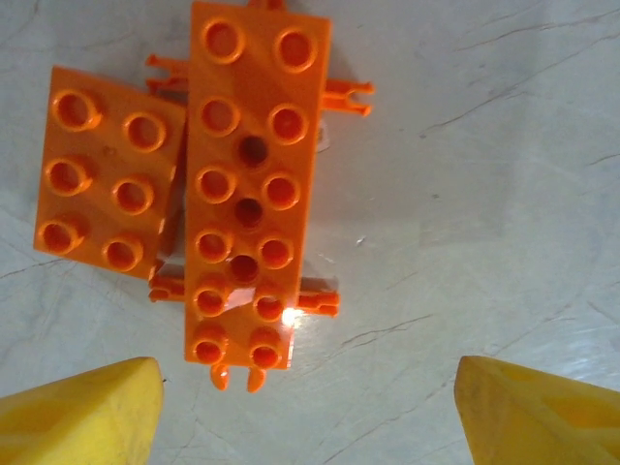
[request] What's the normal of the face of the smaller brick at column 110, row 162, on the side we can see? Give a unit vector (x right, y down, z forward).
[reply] [0.05, 0.31, -0.95]
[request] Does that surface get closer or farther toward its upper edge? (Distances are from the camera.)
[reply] Closer
